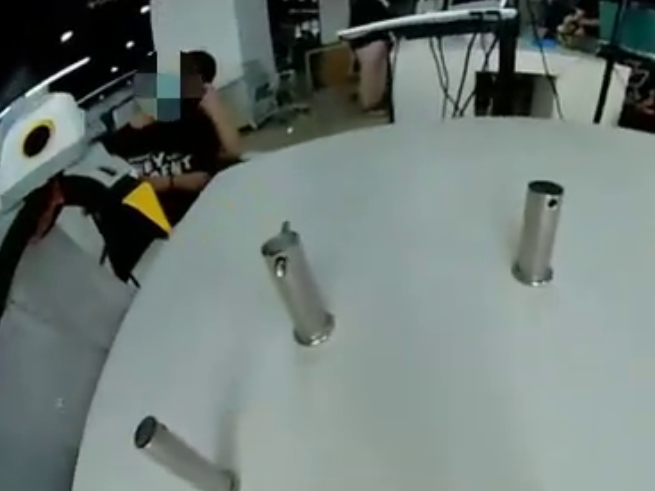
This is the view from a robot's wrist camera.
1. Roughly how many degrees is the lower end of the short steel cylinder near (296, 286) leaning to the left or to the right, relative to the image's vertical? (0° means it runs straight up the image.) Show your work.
Ends: lower (320, 343); upper (273, 228)
Result: 22° right
